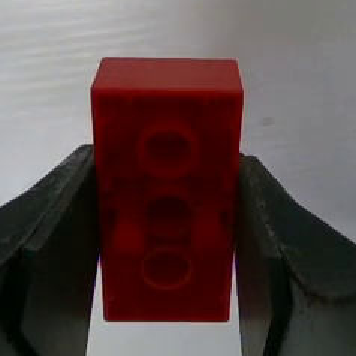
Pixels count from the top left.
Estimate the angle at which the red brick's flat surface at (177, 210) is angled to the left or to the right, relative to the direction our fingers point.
2 degrees to the left
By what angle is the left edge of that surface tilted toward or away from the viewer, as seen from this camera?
4 degrees away from the viewer
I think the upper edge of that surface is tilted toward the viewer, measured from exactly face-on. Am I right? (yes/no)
Yes
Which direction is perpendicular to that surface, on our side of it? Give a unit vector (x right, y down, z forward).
(-0.06, 0.47, -0.88)
